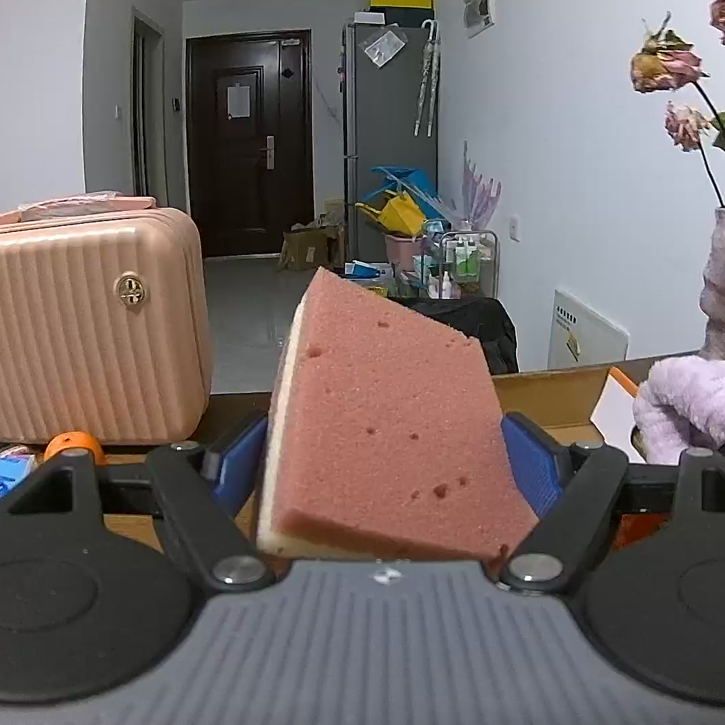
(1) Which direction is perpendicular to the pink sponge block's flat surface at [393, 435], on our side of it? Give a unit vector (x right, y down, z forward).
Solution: (0.38, -0.72, -0.58)
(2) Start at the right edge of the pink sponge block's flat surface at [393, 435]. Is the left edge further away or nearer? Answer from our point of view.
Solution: Nearer
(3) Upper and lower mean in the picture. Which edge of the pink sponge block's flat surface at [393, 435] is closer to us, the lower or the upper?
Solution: The lower edge
